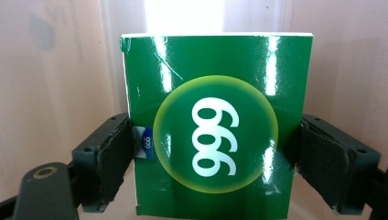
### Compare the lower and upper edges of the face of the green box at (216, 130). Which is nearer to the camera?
the upper edge

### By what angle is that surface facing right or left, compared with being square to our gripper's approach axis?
4 degrees left

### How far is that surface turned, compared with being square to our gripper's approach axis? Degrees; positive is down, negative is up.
-5

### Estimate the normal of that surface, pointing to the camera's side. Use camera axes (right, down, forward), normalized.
[-0.06, 0.23, -0.97]

